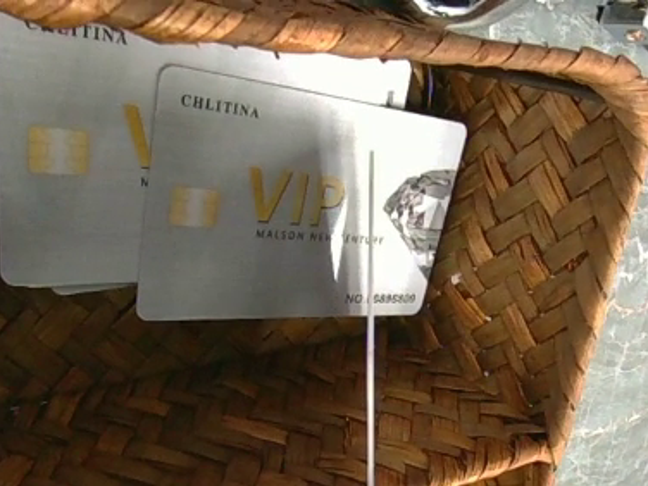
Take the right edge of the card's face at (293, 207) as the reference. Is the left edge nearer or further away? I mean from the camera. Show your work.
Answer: Normal (right, down, forward): x=0.54, y=0.30, z=-0.79
Result: Nearer
